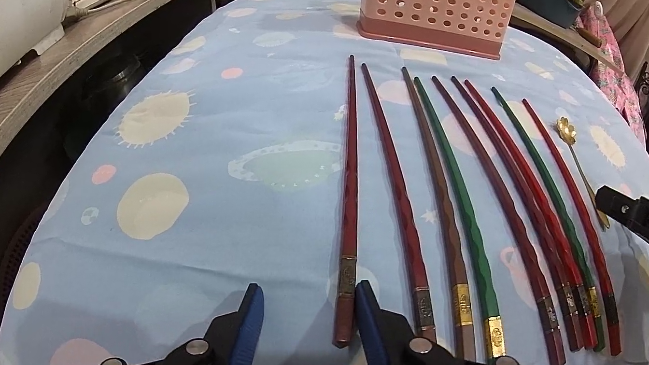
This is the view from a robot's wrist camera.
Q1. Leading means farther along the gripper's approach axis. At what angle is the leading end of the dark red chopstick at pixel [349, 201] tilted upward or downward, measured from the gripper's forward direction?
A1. Up by 40°.

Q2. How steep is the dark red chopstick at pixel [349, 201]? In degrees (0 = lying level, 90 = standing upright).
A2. 0°.

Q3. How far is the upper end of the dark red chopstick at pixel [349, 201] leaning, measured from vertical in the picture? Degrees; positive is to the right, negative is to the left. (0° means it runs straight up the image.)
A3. 2

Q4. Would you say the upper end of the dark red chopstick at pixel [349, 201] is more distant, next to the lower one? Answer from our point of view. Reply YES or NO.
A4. YES

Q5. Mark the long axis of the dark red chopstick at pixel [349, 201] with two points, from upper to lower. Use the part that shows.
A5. [351, 55] and [341, 347]

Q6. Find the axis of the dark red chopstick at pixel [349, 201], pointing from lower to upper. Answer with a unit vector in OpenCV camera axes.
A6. x=0.08, y=-0.76, z=0.65

